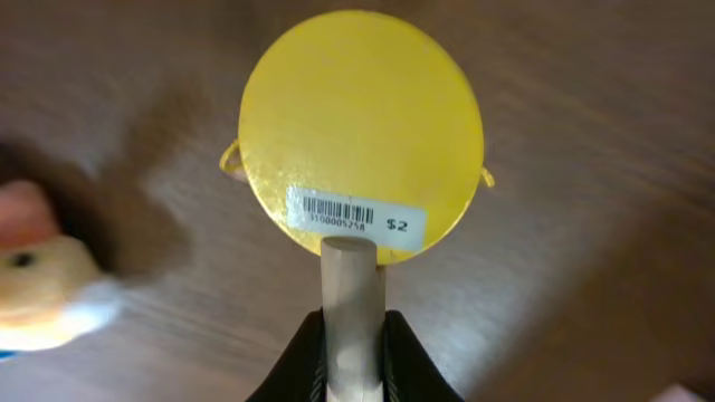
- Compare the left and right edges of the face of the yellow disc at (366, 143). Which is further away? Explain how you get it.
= Normal (right, down, forward): [-0.21, 0.26, -0.94]
Result: the left edge
